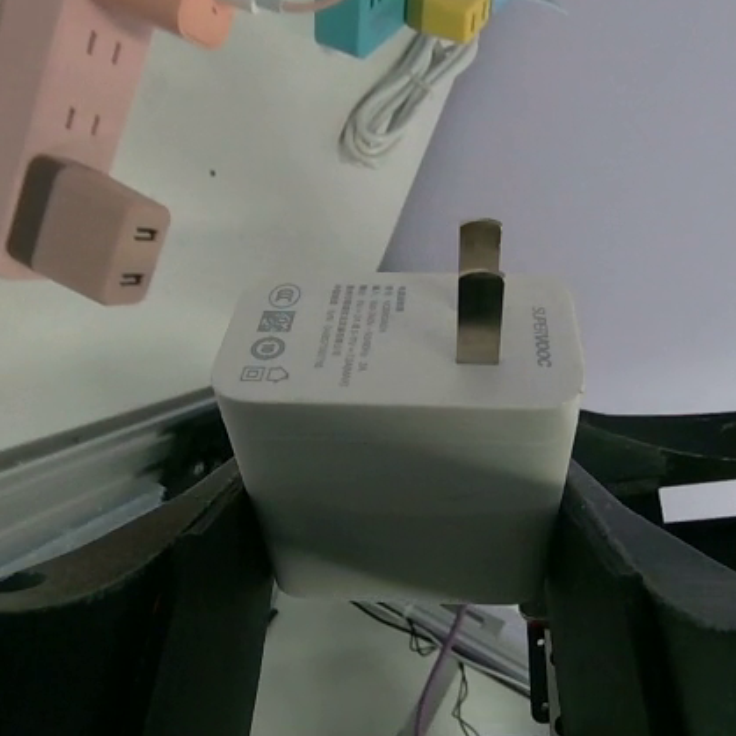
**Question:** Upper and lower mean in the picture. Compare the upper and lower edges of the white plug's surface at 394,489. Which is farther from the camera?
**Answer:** The lower edge

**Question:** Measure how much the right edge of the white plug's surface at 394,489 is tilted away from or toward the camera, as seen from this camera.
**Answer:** Toward the camera by 7°

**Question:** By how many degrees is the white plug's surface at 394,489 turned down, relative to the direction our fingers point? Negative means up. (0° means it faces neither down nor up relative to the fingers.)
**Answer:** -6

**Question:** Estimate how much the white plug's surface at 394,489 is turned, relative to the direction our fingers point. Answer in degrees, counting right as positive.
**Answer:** -1

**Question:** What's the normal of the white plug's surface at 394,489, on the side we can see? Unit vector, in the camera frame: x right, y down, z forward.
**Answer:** x=-0.11, y=0.69, z=-0.72

